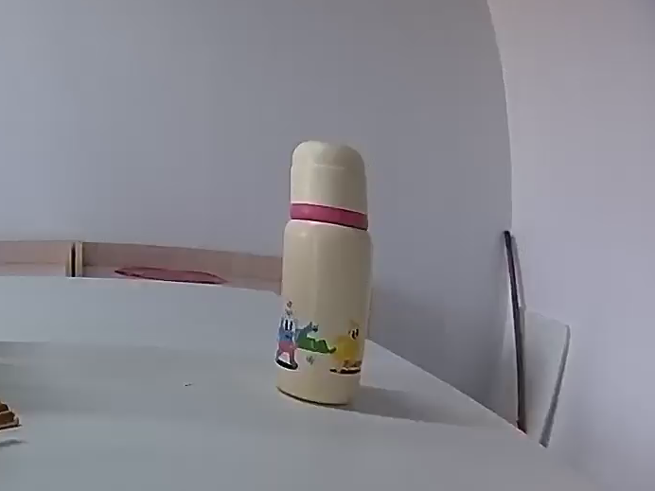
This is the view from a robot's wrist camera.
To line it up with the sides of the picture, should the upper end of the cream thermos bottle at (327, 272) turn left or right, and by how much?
Turn it 1 degree left
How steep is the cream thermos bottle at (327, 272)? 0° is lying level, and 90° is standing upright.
85 degrees
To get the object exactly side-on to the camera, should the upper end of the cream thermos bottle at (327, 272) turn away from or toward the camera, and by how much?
Turn it 2 degrees toward the camera
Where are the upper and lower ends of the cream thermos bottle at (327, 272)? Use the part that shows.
(322, 142) and (319, 402)
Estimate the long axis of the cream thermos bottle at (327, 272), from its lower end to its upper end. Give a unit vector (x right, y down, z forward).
(0.05, -1.00, 0.08)
